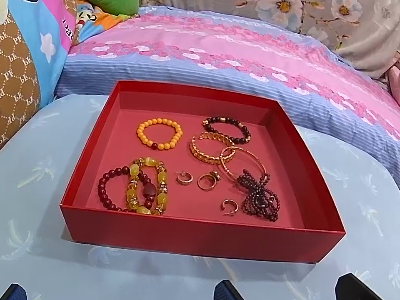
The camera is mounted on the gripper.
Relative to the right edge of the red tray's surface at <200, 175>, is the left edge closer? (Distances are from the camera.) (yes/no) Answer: Yes.
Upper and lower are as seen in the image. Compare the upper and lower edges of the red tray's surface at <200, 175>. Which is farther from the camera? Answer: Upper.
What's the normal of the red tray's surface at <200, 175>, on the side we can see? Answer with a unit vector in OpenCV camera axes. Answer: [0.17, -0.79, -0.59]
